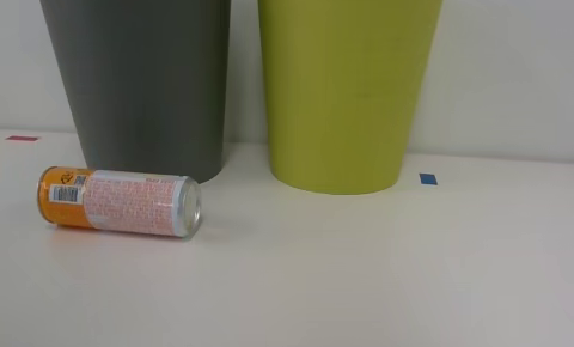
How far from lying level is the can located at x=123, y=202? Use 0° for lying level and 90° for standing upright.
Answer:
0 degrees.
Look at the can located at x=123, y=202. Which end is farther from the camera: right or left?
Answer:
Left.
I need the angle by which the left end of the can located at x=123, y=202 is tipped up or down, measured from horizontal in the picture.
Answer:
Up by 6 degrees.
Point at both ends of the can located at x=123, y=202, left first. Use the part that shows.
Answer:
x=37, y=193 and x=200, y=210
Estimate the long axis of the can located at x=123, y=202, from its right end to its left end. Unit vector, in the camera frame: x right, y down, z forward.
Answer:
(-0.99, -0.09, 0.14)
